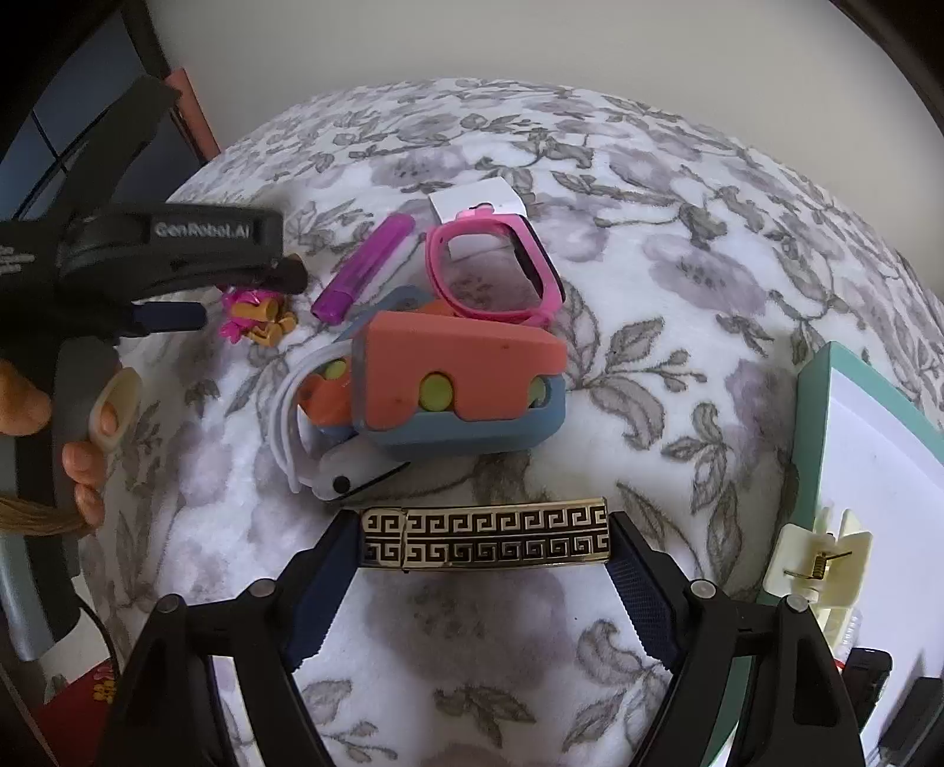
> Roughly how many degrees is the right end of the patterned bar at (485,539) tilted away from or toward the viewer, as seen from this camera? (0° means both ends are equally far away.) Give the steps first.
Ends: right (610,528); left (359,540)
Axis, left to right (right, down, forward): [1.00, -0.07, -0.06]
Result: 3 deg toward
